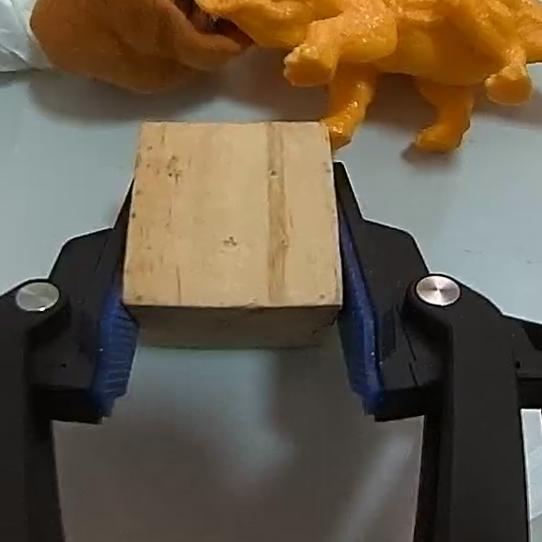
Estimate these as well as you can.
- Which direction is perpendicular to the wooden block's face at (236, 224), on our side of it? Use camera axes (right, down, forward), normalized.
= [0.03, -0.29, -0.96]
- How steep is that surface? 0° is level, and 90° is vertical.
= 0 degrees
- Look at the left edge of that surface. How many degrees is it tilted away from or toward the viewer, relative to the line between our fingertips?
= 1 degree away
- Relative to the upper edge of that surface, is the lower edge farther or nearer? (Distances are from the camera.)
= nearer
